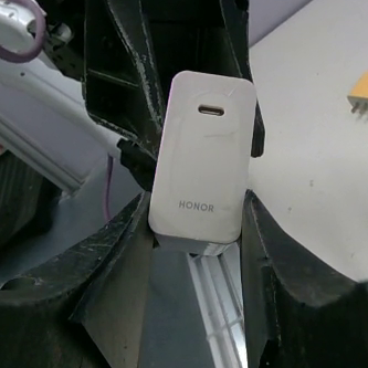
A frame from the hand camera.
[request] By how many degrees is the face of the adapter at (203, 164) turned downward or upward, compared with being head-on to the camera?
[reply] 11° upward
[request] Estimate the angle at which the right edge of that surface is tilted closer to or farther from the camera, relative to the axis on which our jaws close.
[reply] 6° farther from the camera
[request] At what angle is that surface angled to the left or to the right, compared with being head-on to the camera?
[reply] 4° to the right
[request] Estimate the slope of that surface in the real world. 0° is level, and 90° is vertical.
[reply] 51°
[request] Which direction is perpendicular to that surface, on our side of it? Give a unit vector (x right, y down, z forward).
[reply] [0.02, -0.14, -0.99]
